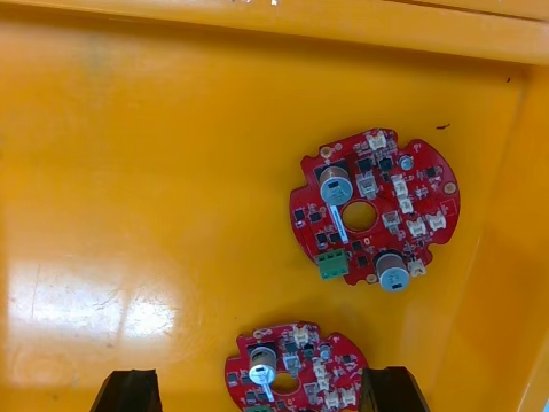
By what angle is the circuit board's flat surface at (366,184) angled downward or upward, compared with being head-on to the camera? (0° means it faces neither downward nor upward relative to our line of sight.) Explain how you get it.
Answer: Normal (right, down, forward): (-0.05, 0.47, -0.88)
Result: Down by 25 degrees
